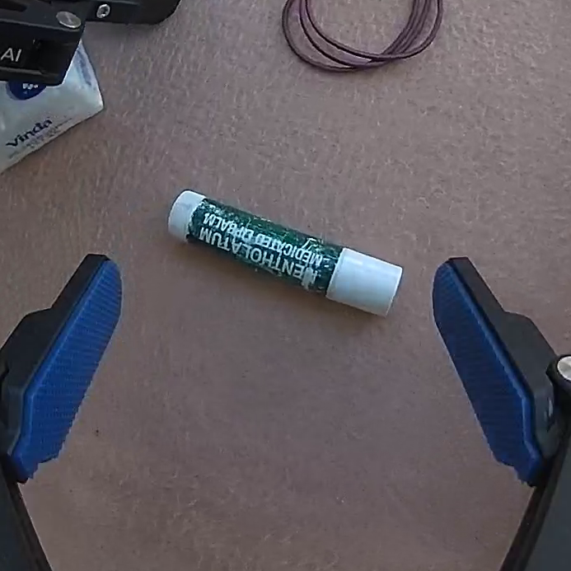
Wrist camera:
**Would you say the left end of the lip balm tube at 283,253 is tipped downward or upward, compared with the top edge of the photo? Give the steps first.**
Ends: left 171,206; right 396,296
Result: up

